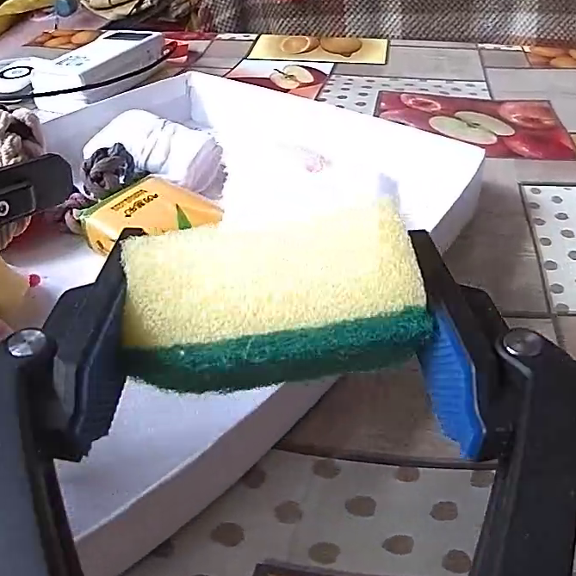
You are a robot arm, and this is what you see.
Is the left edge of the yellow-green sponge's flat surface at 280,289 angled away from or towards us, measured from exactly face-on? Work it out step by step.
Normal (right, down, forward): (-0.13, -0.39, -0.91)
Result: Away

